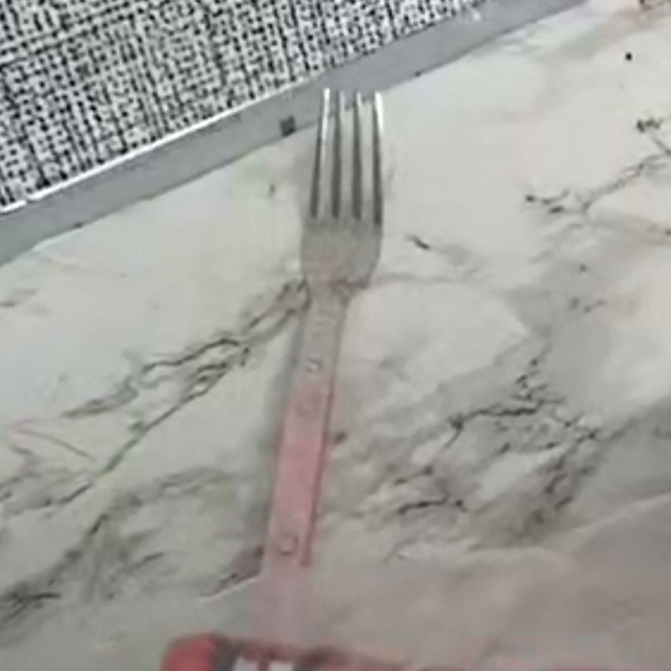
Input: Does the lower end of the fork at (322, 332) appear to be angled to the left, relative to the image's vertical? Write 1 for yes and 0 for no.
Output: 1
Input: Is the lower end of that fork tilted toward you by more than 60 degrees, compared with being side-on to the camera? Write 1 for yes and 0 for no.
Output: 0
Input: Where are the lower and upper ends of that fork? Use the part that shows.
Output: (278, 571) and (366, 93)
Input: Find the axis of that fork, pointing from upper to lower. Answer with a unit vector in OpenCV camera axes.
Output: [-0.15, 0.79, -0.60]
